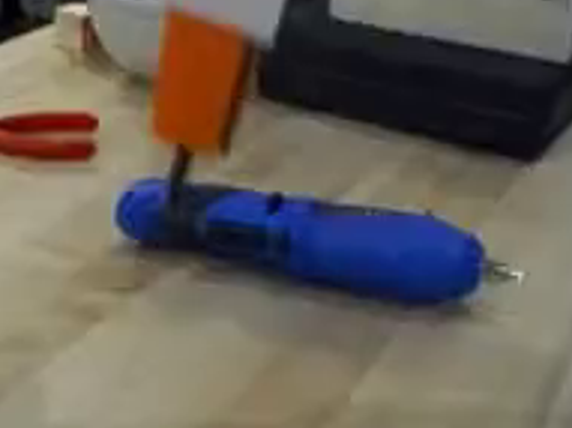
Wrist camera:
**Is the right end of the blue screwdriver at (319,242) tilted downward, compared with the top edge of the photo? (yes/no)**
Yes.

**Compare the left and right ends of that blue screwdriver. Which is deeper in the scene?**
Left.

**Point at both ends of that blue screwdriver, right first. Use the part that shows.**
(518,280) and (118,204)

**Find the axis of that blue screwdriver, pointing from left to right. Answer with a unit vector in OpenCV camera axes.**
[0.94, 0.17, -0.28]

